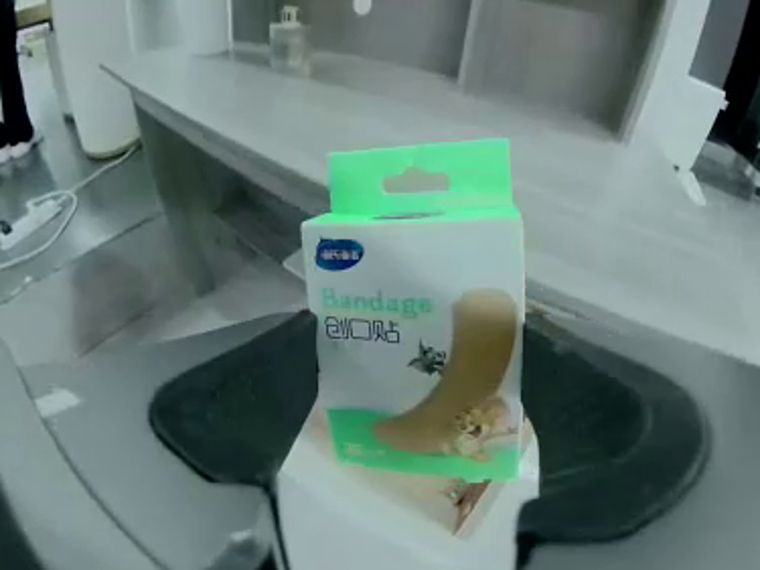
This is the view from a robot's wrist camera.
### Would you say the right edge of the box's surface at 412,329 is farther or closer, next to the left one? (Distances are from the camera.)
Closer

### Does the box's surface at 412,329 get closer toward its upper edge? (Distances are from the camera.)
Yes

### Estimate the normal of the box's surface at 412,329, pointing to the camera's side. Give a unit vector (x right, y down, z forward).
x=-0.25, y=0.33, z=-0.91

